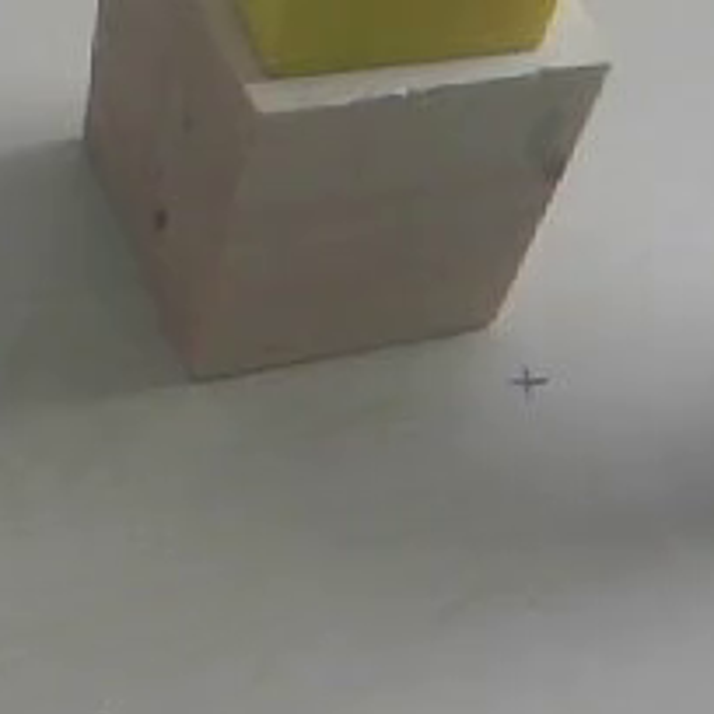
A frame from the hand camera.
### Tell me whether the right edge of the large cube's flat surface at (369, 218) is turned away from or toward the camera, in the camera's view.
Away from the camera

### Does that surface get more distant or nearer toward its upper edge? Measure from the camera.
Nearer

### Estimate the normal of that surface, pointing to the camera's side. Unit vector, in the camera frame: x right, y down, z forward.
x=0.37, y=0.75, z=-0.55

